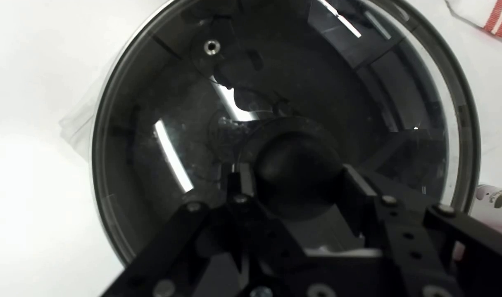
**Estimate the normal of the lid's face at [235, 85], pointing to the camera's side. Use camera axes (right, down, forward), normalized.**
[0.06, 0.02, -1.00]

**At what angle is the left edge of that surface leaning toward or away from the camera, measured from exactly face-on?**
0 deg

